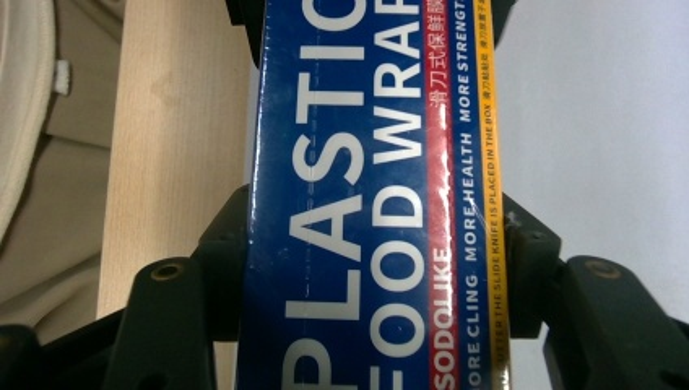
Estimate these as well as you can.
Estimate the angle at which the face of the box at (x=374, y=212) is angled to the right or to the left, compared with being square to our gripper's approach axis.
2° left
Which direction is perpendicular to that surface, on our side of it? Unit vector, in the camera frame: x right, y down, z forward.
[-0.02, -0.18, -0.98]
